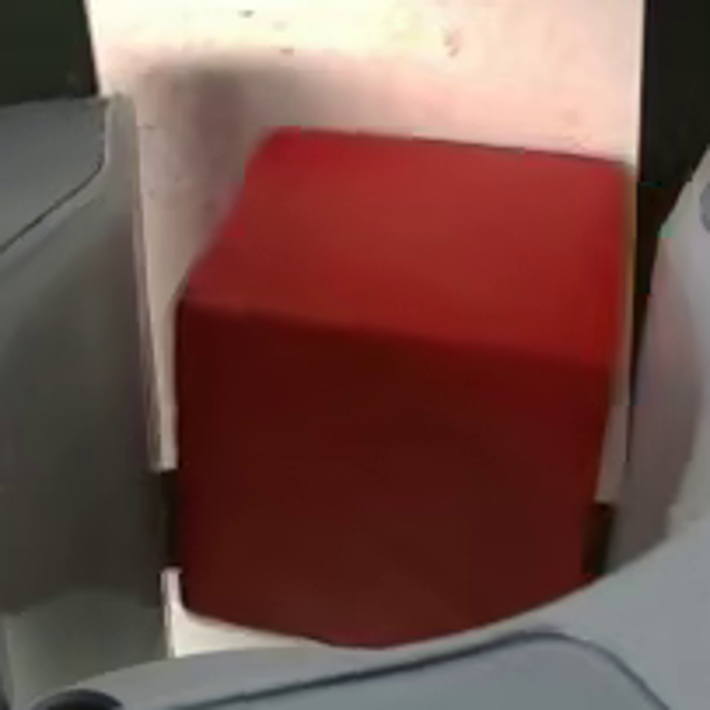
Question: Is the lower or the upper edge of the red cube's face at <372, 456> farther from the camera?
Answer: Lower

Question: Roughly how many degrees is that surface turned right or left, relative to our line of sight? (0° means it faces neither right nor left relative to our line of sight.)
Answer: 14 deg left

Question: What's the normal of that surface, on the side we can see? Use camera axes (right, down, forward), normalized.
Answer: [-0.23, 0.37, -0.90]

